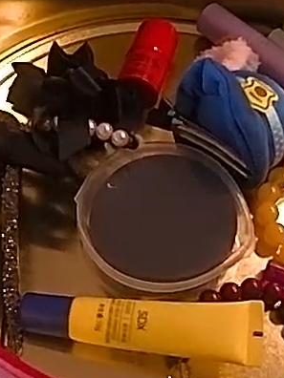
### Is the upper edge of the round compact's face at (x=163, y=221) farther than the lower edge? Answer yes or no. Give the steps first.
Normal (right, down, forward): x=0.02, y=-0.50, z=-0.87
Result: Yes.

